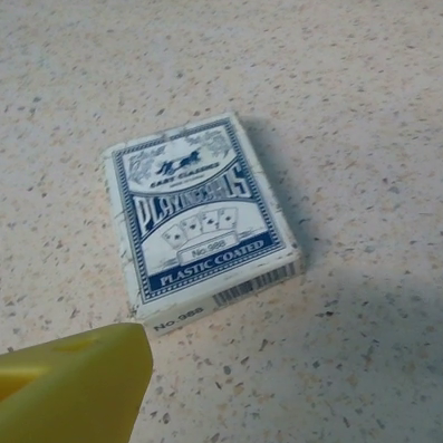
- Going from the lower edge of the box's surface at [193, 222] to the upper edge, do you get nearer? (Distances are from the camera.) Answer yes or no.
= no
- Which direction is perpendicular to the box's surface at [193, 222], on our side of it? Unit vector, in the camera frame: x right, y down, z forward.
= [-0.21, -0.53, -0.82]
